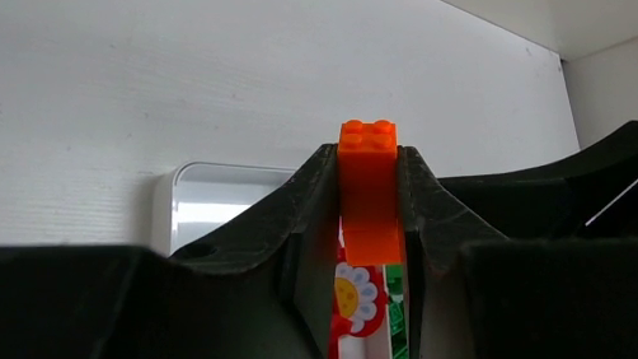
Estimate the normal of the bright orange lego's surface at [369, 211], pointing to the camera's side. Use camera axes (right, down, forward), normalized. (-0.09, 0.53, -0.84)
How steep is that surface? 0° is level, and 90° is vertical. 58 degrees
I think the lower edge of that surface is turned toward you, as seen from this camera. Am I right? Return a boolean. False
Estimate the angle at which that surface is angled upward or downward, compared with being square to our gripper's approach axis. 28 degrees upward
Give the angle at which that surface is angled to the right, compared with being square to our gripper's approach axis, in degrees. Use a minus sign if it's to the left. 2
